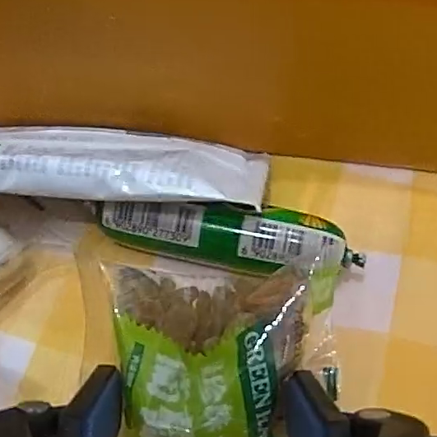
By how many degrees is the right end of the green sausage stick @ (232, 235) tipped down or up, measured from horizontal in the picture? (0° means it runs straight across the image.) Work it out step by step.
Ends: right (366, 247); left (97, 224)
Result: down by 5°
